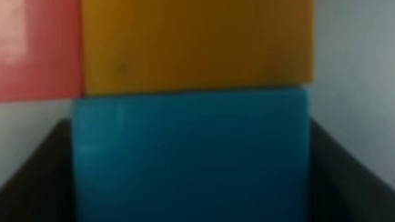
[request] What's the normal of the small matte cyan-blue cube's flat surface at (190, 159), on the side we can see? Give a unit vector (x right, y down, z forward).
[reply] [0.16, 0.28, -0.95]
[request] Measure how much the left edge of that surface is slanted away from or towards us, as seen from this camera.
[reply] towards by 9°
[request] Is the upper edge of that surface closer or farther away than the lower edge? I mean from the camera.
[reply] closer
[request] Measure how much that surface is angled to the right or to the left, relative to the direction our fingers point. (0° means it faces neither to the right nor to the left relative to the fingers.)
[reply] right by 5°
